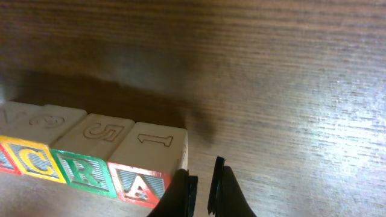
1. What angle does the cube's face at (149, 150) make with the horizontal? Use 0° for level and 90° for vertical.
88°
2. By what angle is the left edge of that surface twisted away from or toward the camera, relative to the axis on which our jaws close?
Toward by 3°
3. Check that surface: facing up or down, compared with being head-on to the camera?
Up
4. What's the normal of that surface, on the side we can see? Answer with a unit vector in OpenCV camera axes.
x=0.05, y=-0.82, z=-0.57
